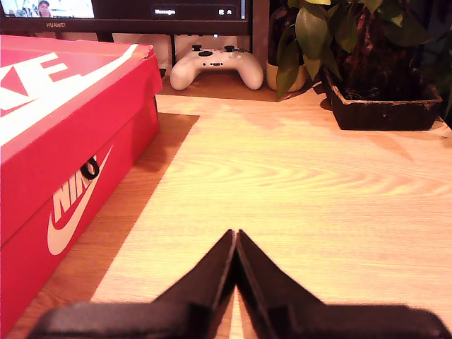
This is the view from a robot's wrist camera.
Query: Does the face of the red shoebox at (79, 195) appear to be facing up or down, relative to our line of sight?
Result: down
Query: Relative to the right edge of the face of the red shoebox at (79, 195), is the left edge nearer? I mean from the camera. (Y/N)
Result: Y
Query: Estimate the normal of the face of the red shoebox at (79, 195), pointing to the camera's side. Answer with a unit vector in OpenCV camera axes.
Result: x=0.97, y=0.20, z=-0.11
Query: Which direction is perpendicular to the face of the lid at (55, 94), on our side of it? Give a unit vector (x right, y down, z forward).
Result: x=-0.01, y=-0.80, z=-0.60
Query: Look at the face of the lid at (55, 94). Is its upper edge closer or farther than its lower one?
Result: farther
